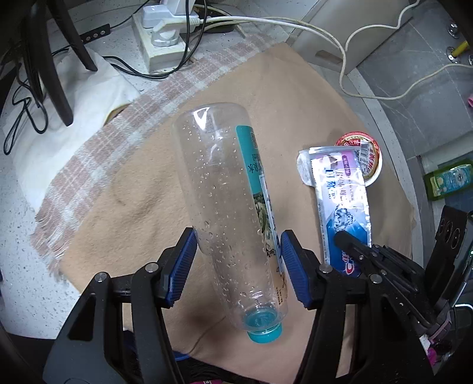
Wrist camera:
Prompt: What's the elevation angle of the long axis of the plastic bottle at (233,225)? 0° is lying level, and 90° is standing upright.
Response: 11°

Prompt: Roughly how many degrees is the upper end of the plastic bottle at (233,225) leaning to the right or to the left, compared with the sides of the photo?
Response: to the left by 15°

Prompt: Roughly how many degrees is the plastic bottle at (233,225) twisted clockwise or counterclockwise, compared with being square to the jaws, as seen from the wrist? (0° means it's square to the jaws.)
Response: counterclockwise by 15°

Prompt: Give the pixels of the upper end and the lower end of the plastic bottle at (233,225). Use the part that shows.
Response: (203,105) and (266,342)

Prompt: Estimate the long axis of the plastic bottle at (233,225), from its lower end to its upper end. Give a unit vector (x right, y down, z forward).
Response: (-0.24, -0.97, -0.07)

